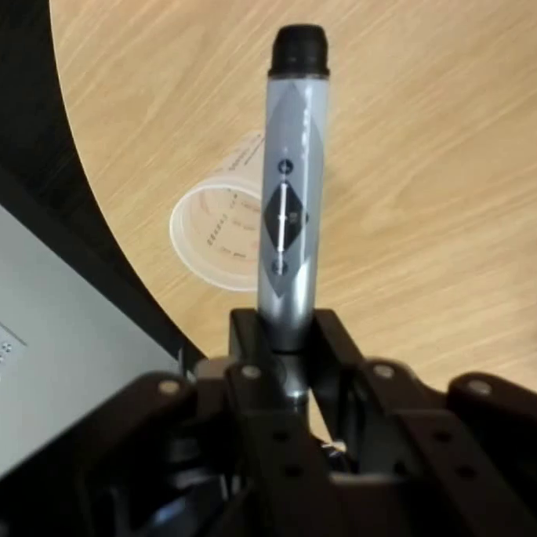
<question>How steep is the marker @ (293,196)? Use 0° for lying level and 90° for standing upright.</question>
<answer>28°</answer>
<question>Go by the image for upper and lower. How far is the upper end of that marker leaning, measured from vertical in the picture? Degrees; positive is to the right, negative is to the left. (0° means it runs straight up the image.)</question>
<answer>4</answer>
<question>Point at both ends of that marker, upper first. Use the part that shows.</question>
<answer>(306,25) and (281,353)</answer>
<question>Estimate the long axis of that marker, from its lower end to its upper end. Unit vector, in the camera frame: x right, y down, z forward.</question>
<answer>[0.06, -0.98, -0.18]</answer>
